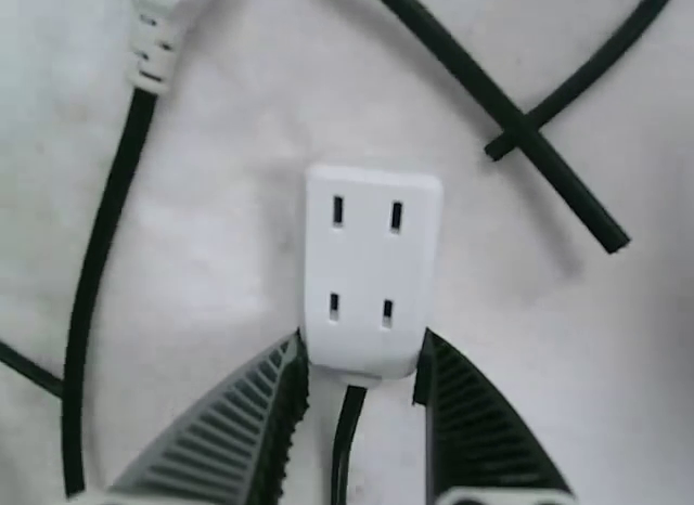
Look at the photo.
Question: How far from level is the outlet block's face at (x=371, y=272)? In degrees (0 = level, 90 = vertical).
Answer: 8°

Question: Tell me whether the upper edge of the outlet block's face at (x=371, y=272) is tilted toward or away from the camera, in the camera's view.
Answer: toward

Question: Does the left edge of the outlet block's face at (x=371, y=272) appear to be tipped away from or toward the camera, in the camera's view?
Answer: away

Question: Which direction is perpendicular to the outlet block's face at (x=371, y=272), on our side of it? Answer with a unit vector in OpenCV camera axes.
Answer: (-0.18, 0.38, -0.91)

